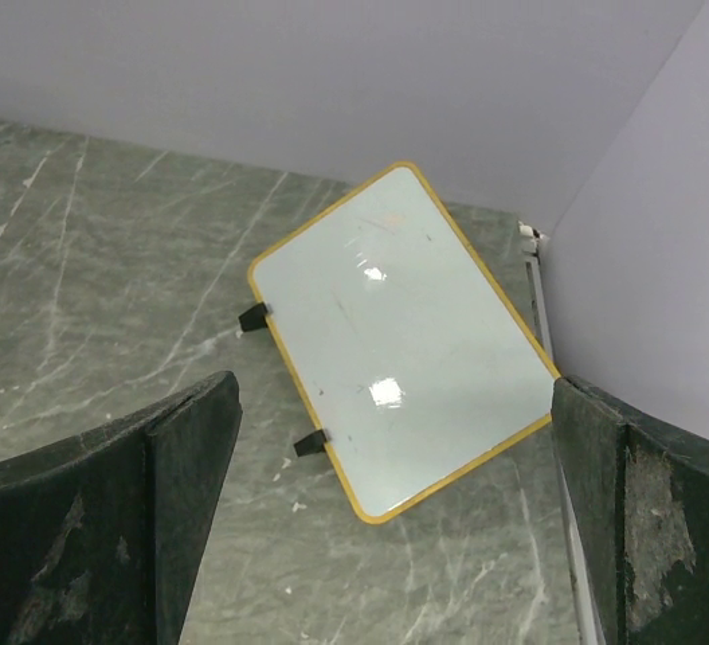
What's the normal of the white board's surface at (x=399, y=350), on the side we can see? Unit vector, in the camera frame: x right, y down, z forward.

[-0.37, -0.26, -0.89]

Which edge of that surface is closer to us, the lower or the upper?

Lower.

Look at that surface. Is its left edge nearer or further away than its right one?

Further away.

